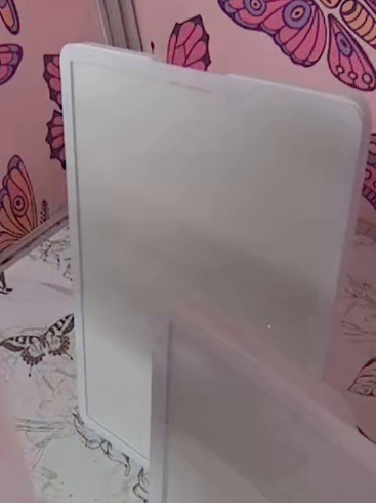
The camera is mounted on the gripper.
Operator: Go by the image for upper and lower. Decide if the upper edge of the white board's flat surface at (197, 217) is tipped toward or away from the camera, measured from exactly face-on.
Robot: Toward.
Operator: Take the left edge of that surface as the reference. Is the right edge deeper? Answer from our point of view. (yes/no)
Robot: No.
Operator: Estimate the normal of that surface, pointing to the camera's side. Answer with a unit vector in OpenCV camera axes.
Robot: (-0.67, 0.30, -0.68)
